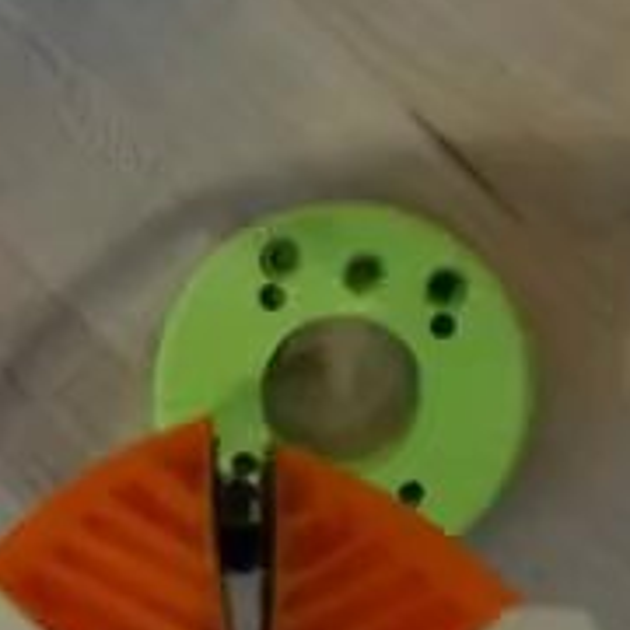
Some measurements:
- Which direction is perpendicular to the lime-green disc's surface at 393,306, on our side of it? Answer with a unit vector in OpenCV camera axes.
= x=0.01, y=0.09, z=-1.00
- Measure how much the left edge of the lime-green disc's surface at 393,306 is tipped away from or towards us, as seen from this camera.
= 4 degrees towards.
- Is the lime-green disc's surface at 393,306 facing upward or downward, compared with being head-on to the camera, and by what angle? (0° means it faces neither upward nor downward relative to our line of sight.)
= 5 degrees down.
